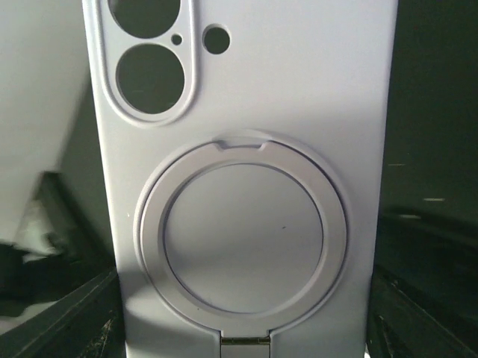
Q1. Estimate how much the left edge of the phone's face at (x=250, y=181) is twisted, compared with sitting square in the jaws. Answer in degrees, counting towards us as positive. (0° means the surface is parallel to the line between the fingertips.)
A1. -1

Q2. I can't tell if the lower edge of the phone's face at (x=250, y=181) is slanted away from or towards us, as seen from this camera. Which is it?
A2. Away.

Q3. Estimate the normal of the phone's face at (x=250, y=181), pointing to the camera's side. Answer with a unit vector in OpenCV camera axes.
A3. [-0.02, 0.18, -0.98]

